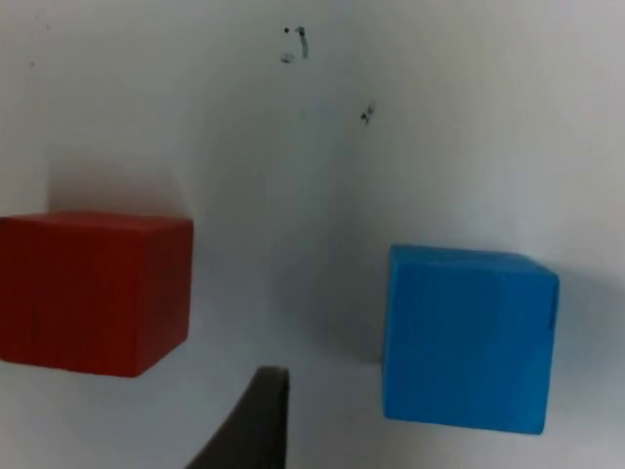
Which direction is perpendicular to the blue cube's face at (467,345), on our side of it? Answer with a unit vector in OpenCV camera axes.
(-0.12, 0.05, -0.99)
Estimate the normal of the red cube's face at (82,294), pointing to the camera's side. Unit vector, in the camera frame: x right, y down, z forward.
(-0.13, 0.06, -0.99)
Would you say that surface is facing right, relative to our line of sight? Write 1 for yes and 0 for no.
0
